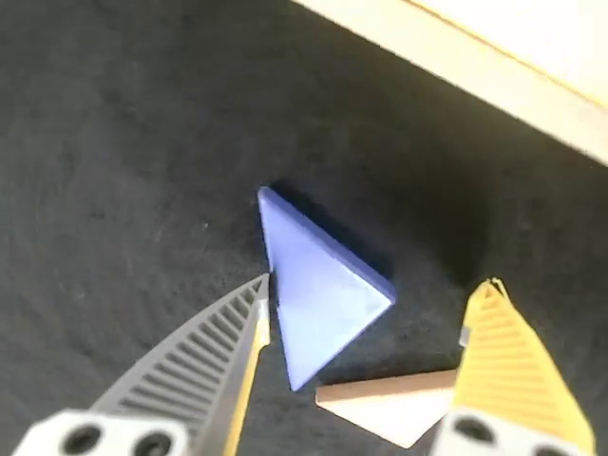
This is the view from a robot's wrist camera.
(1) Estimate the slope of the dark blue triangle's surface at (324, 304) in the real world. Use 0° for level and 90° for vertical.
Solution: 4 degrees
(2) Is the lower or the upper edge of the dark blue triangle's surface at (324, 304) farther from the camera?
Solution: lower
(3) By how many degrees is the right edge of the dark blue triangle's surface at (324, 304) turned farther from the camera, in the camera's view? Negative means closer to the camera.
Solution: -10
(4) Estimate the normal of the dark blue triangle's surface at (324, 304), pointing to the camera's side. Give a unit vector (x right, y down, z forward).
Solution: [-0.18, 0.41, -0.89]
